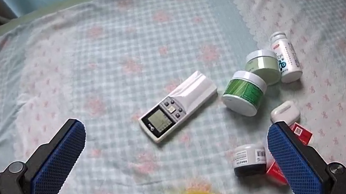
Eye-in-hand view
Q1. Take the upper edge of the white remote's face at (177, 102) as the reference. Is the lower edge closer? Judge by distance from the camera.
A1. Yes.

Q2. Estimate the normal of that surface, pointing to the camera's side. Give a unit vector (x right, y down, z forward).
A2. x=-0.11, y=-0.39, z=-0.92

